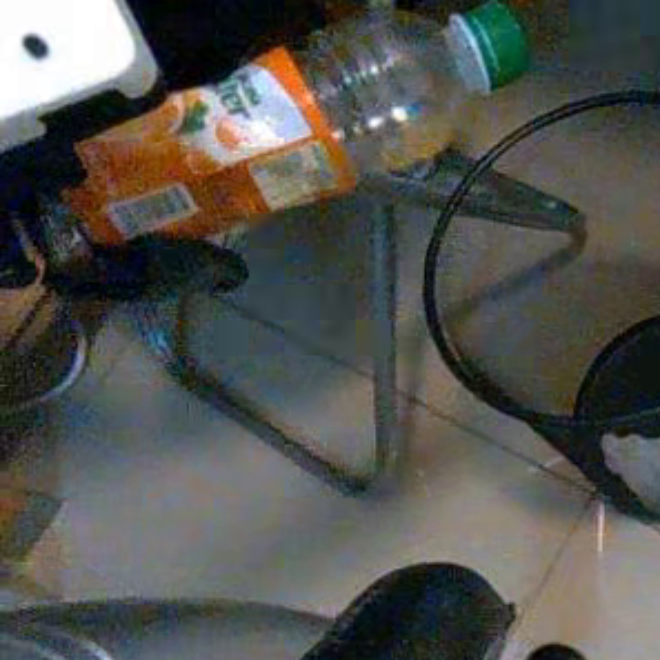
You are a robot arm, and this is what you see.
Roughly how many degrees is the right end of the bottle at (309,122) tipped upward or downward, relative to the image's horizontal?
Up by 22 deg
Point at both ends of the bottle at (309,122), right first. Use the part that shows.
(522,34) and (75,217)
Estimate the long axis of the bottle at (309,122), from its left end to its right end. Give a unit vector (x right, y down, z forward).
(0.89, -0.45, -0.12)
